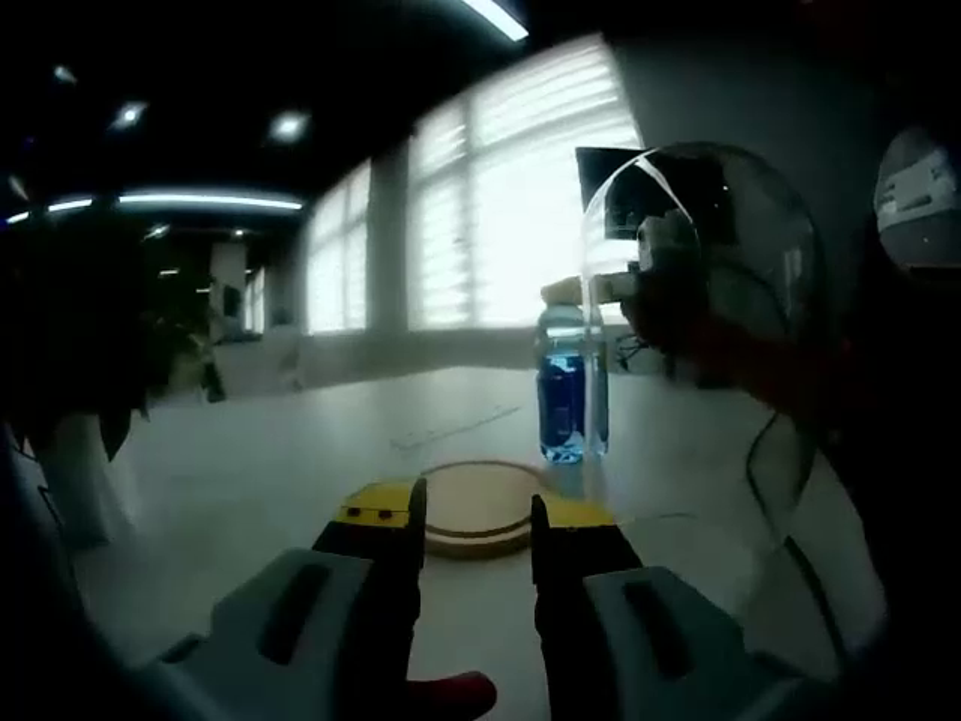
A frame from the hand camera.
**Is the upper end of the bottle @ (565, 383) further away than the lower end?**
No

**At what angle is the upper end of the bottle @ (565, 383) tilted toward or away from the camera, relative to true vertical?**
5° toward the camera

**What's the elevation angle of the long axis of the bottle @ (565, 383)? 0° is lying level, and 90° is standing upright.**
85°

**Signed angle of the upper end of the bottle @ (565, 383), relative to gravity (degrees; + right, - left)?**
1

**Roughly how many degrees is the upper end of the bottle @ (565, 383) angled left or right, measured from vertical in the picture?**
1° right

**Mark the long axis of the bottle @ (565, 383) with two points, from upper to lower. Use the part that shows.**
(565, 303) and (561, 463)

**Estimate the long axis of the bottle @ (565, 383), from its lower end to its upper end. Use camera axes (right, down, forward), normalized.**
[-0.04, -0.98, -0.19]

